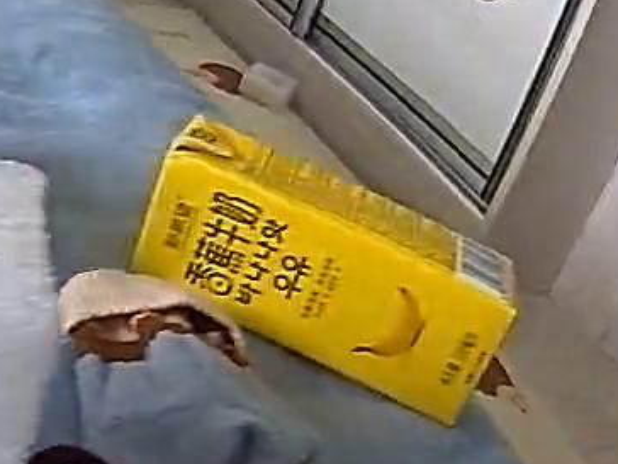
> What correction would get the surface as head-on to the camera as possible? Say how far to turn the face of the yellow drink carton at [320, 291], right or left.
turn it 10° right
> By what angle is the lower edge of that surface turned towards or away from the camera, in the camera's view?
27° away from the camera
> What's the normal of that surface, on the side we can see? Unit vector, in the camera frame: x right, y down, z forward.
(-0.17, 0.39, -0.90)
